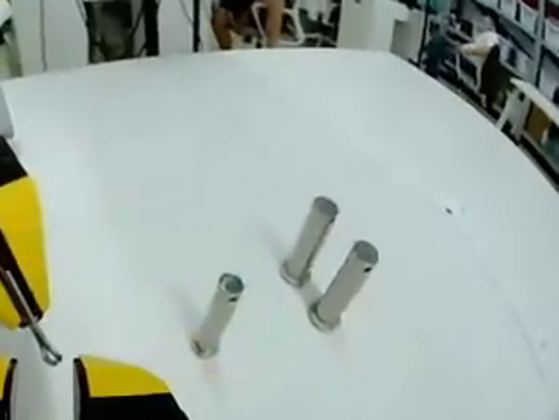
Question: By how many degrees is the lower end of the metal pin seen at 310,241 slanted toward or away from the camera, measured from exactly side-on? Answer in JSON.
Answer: {"direction": "away", "degrees": 39}

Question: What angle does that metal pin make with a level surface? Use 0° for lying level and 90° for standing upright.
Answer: 89°

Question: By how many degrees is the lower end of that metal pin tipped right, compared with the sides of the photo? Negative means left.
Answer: -25

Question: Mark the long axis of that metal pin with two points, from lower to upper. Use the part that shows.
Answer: 289,282 and 328,198

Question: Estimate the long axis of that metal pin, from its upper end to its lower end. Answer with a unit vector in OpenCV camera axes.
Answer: [-0.28, 0.76, 0.59]

